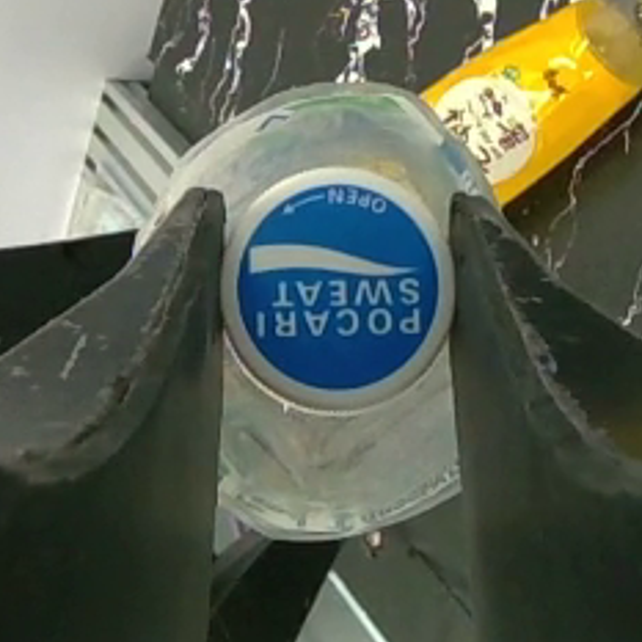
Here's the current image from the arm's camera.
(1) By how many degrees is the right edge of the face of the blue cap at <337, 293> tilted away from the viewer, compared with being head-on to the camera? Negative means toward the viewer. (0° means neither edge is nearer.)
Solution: 1
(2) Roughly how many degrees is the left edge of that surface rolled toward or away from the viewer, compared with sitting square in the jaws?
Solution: 2 deg toward.
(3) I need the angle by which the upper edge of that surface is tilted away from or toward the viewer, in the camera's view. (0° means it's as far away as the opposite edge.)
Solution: 8 deg toward.
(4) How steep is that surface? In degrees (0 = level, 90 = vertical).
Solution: 53 deg.
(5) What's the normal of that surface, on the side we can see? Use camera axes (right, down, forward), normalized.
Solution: (0.00, 0.16, -0.99)
